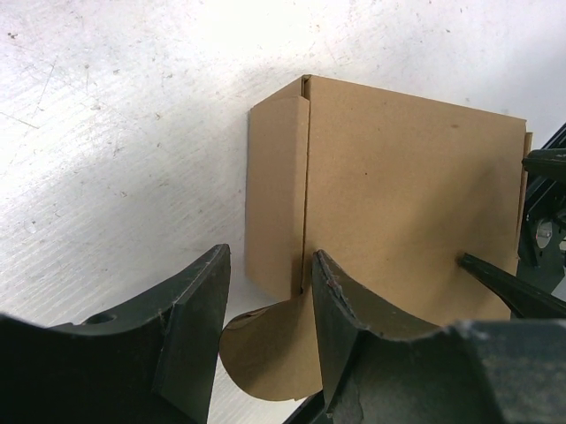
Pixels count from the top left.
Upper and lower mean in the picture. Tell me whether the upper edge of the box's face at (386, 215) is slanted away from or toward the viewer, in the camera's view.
Toward
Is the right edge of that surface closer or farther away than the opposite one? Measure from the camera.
Farther away
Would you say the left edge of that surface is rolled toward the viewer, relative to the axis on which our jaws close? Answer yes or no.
Yes
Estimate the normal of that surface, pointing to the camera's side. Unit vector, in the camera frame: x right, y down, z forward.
[0.47, 0.12, -0.87]
